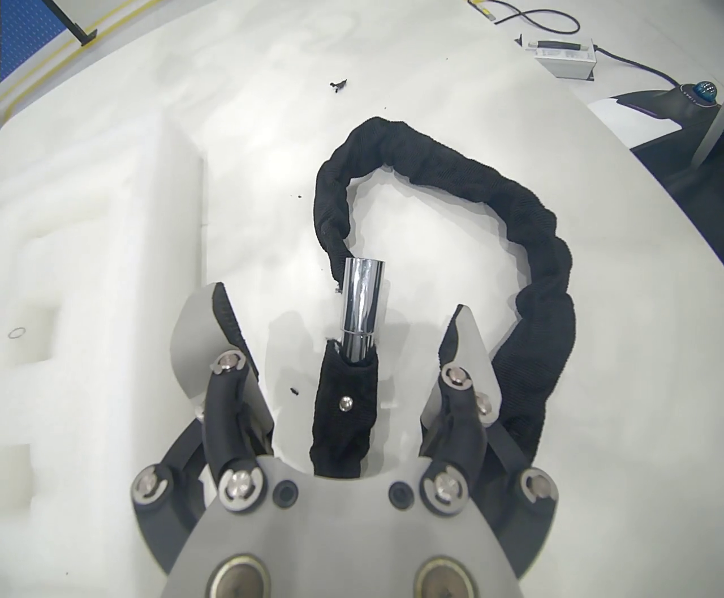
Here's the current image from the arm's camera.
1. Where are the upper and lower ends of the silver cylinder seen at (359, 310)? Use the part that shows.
(364, 258) and (354, 363)
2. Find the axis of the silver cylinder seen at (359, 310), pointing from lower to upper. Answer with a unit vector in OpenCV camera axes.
x=0.09, y=-0.99, z=-0.05
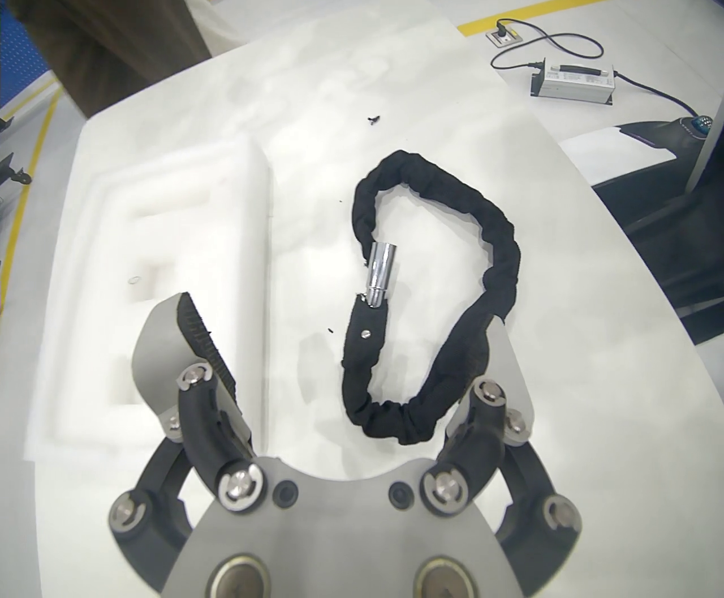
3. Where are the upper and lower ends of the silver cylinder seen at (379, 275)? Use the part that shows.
(385, 242) and (373, 308)
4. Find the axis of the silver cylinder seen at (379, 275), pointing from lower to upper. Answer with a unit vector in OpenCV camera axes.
x=0.19, y=-0.98, z=-0.02
